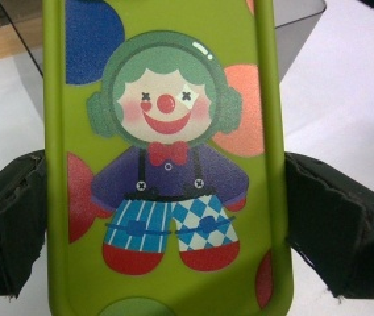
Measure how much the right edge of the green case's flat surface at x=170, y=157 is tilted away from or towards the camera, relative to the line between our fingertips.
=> Away by 2°
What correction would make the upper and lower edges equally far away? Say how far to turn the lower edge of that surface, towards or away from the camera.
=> Turn it away from the camera by 4°
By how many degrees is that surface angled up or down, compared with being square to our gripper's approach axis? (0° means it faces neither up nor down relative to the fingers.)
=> Up by 21°
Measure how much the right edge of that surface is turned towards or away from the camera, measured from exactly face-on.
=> Away by 9°
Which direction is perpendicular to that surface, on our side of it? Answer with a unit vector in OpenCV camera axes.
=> x=0.21, y=-0.07, z=-0.98
